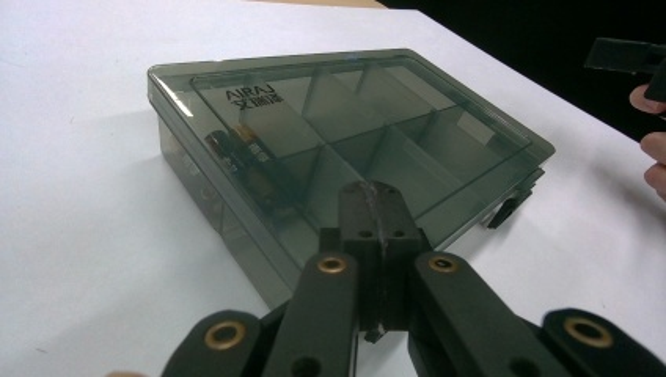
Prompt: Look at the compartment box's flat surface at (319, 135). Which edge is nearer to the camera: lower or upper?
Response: The lower edge.

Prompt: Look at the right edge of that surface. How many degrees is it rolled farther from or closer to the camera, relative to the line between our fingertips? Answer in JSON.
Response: {"direction": "farther", "degrees": 18}

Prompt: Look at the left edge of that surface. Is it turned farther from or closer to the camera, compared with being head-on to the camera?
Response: Closer.

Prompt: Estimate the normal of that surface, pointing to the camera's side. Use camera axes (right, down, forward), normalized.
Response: (0.31, -0.70, -0.65)

